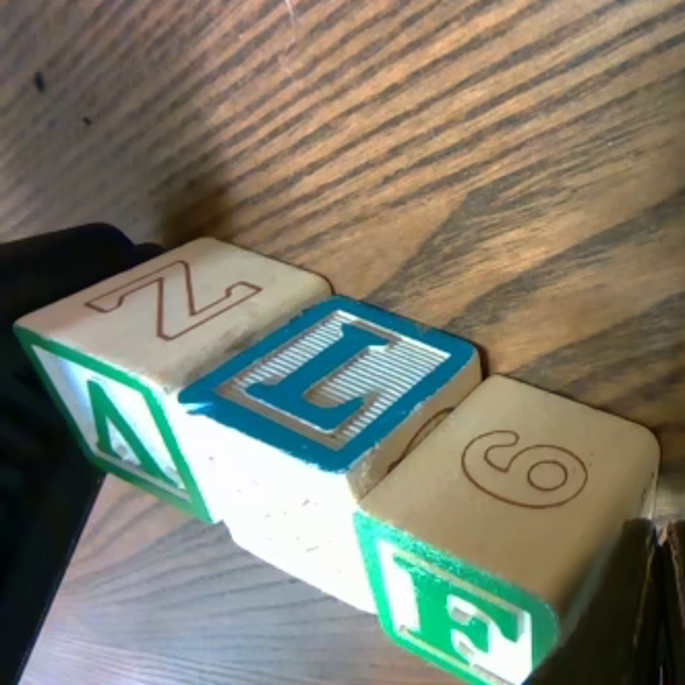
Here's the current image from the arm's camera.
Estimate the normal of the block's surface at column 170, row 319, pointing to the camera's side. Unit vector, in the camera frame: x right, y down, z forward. [-0.19, -0.78, -0.59]
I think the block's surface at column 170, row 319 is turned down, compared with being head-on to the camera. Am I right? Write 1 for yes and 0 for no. 0
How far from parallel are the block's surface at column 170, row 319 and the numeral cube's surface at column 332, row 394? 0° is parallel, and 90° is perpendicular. 3°.
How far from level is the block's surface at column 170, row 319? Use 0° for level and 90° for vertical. 88°.
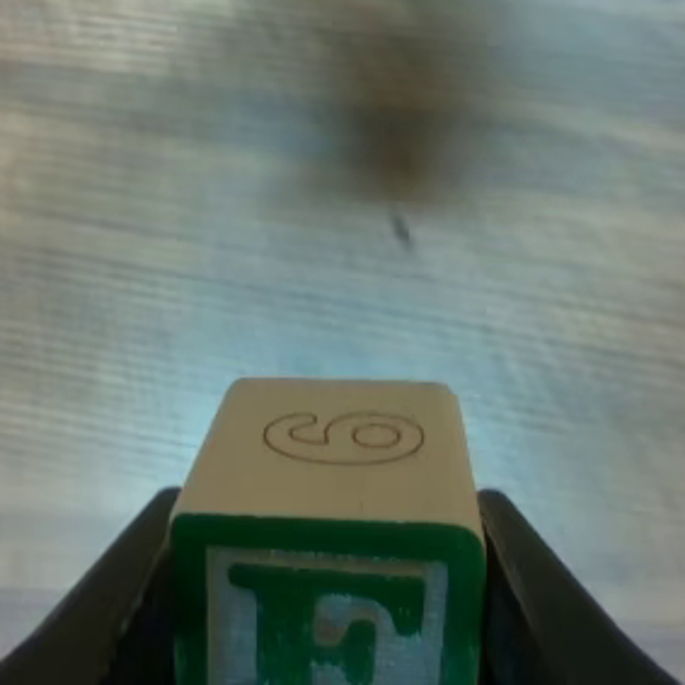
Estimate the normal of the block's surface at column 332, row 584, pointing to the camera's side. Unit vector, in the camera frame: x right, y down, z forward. [-0.04, 0.31, -0.95]
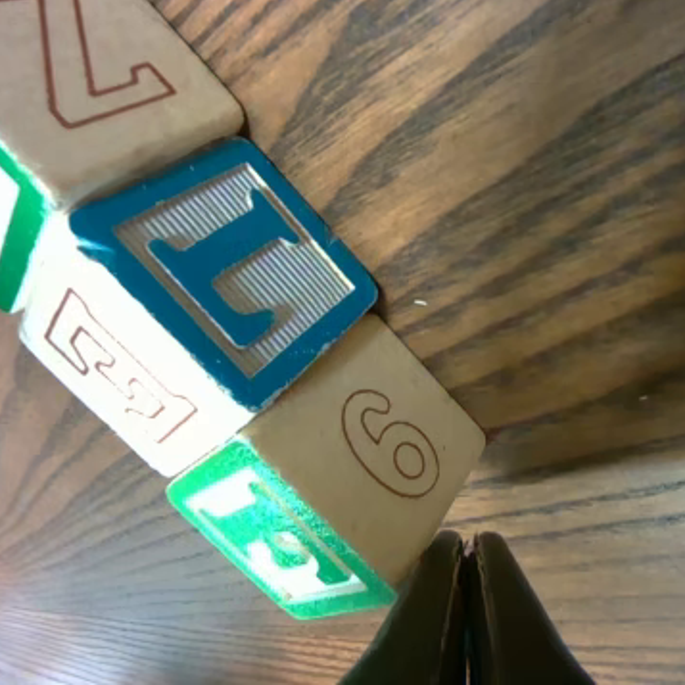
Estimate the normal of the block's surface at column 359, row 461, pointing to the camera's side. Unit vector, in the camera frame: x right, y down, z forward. [0.50, -0.34, -0.79]
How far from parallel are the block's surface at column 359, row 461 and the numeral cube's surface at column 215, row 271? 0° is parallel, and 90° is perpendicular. 2°.
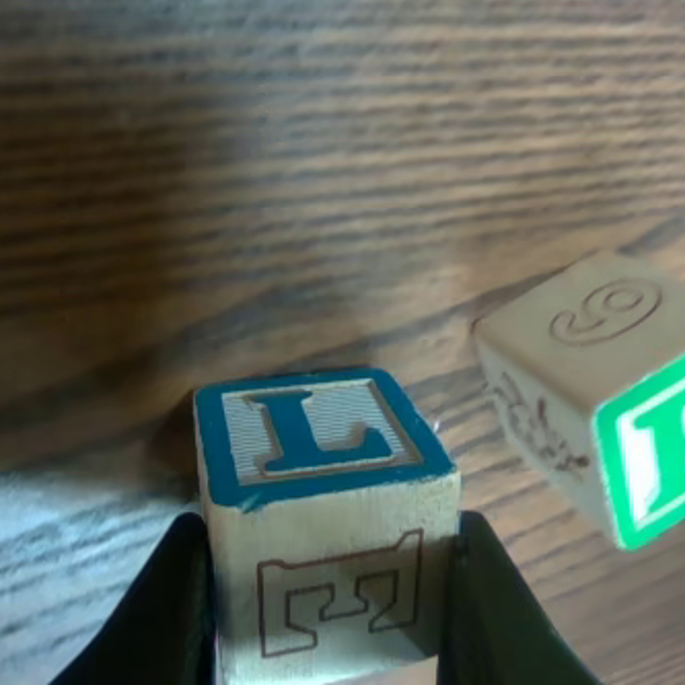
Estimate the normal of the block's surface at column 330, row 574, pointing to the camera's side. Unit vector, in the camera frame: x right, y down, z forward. [0.24, 0.35, -0.91]
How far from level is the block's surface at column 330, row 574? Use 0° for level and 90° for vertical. 8°.
